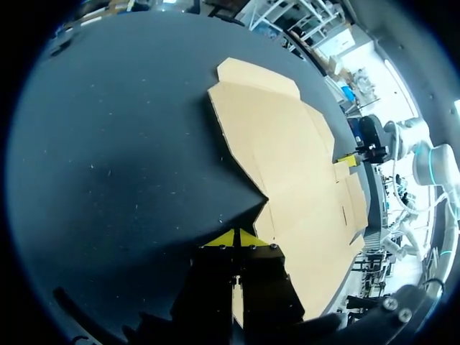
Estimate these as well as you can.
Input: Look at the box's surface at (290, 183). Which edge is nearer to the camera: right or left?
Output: Left.
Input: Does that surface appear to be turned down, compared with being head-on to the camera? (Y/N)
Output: N
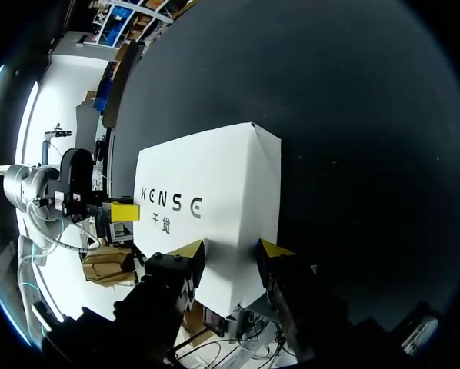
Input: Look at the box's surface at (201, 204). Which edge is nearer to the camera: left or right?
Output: Right.
